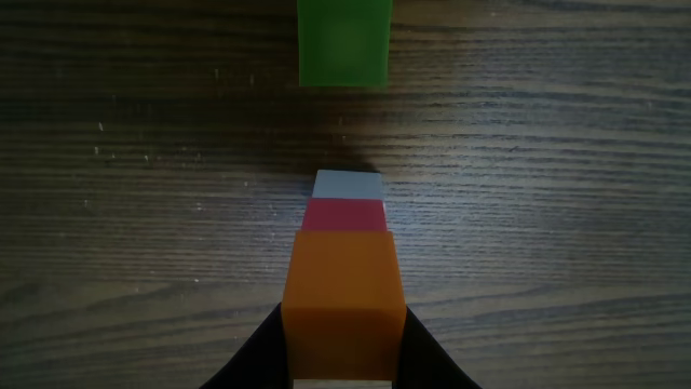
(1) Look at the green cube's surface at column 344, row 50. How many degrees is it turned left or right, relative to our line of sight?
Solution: right by 1 degree
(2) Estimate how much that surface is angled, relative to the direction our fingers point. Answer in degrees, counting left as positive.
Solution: -3
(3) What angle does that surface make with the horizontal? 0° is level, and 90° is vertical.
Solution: 3 degrees
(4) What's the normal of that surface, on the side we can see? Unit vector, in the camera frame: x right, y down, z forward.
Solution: [0.01, 0.39, -0.92]
